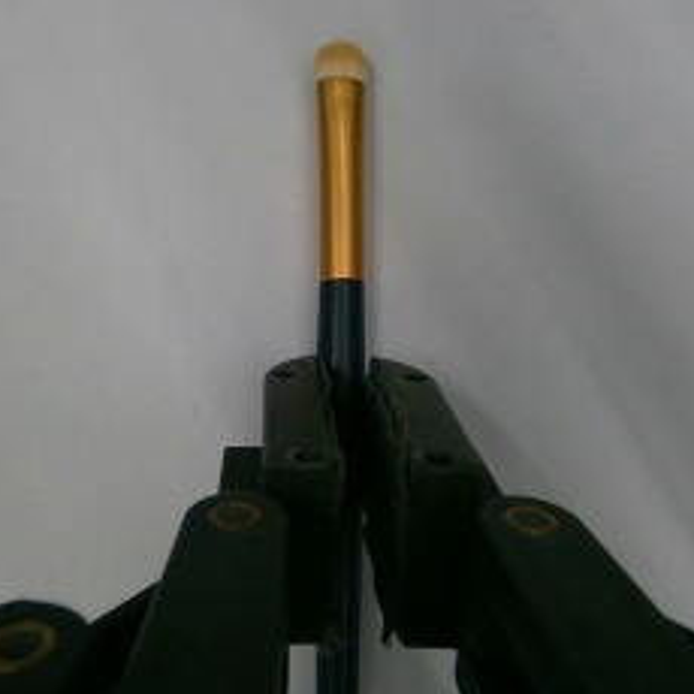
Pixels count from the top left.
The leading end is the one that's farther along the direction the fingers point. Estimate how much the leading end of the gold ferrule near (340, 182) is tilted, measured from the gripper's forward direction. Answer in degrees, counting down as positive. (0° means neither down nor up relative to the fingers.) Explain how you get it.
Ends: upper (339, 79); lower (340, 279)
Axis, lower to upper (right, down, forward): x=-0.01, y=-0.99, z=0.11
Fingers: x=-0.11, y=-0.29, z=0.95
Result: -67
